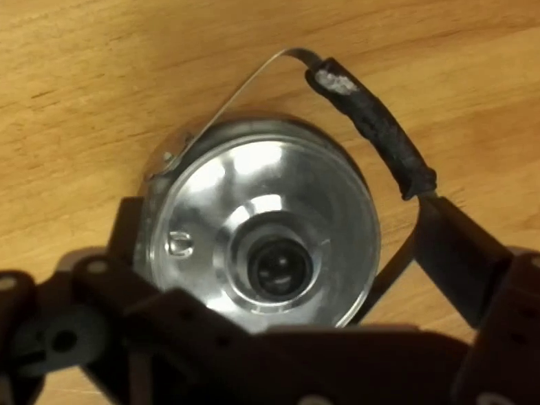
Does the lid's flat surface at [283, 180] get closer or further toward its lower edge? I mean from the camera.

Further.

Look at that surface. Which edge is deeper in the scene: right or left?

The right edge.

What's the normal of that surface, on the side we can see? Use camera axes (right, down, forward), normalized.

x=0.22, y=0.23, z=-0.95

